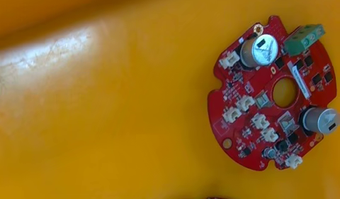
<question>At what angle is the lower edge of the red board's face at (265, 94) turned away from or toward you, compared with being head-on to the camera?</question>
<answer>2 deg away</answer>
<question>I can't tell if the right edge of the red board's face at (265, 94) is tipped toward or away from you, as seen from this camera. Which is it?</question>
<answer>away</answer>
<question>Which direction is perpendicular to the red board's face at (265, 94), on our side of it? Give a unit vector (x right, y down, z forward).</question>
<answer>(0.25, 0.02, -0.97)</answer>
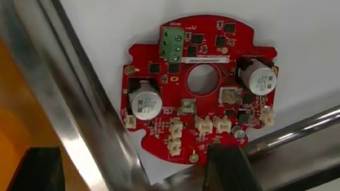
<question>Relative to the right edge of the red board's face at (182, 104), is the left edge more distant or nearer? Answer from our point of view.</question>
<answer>nearer</answer>
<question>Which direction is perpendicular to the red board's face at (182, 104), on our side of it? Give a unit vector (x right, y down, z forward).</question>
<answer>(0.23, 0.42, -0.88)</answer>
